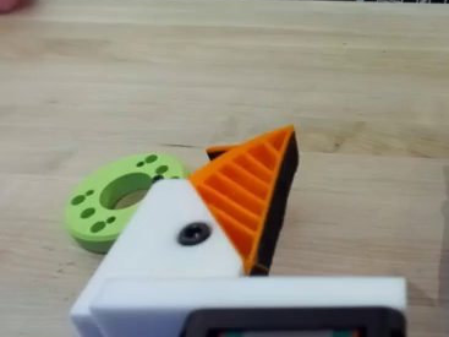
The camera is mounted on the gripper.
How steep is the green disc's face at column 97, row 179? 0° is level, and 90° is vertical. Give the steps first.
Normal (right, down, forward): (-0.27, -0.70, -0.66)
Up: (-0.25, -0.70, -0.67)
Result: 1 degree
